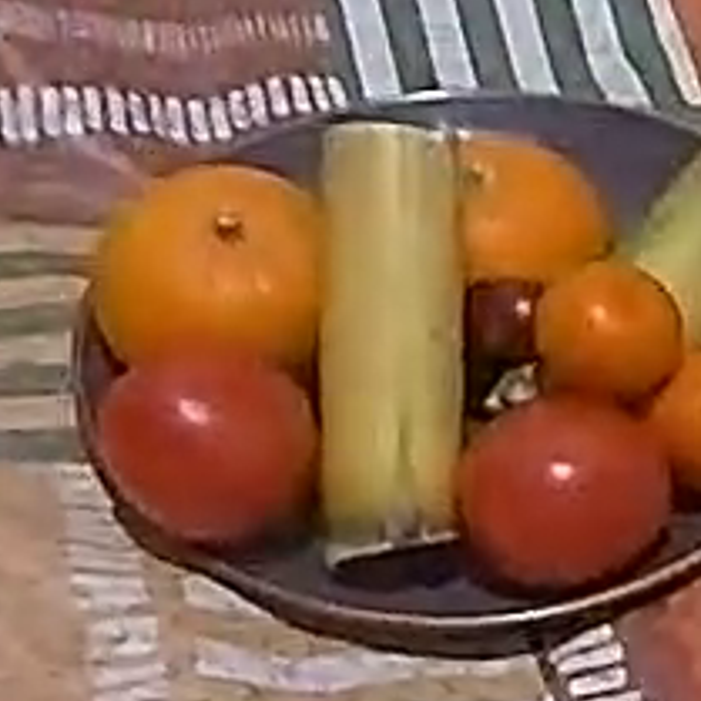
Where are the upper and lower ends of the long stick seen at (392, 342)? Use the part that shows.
(396, 122) and (388, 559)

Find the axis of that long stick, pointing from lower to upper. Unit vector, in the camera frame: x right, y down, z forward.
[0.03, -0.98, 0.22]

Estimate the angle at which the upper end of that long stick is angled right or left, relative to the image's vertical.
1° right.

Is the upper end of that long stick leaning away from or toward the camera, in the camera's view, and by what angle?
13° away from the camera.

